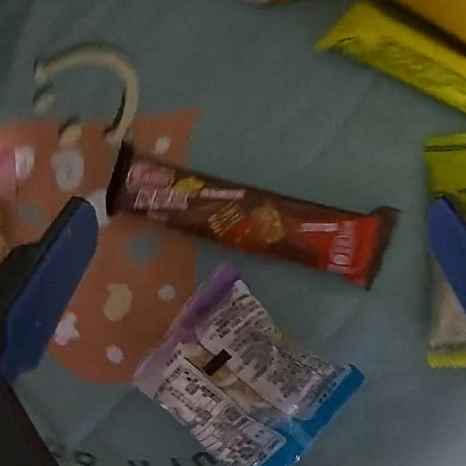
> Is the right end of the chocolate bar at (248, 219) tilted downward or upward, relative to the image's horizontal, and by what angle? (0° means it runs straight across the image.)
downward by 17 degrees
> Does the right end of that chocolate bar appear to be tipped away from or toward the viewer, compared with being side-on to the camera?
toward the viewer
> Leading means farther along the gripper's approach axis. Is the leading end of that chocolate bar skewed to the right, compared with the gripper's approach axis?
no
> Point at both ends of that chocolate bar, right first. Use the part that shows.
(389, 255) and (111, 172)
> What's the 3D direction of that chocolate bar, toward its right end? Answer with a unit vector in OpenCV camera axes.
x=0.93, y=0.30, z=-0.22
